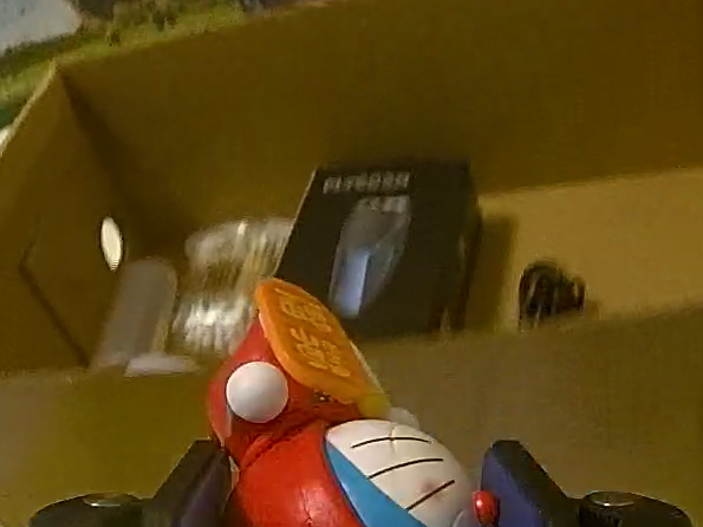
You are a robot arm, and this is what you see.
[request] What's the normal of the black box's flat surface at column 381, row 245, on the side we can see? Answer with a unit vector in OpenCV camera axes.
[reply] x=-0.27, y=-0.69, z=-0.67
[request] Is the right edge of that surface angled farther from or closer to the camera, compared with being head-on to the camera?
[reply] Closer
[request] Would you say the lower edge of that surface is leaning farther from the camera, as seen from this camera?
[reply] No
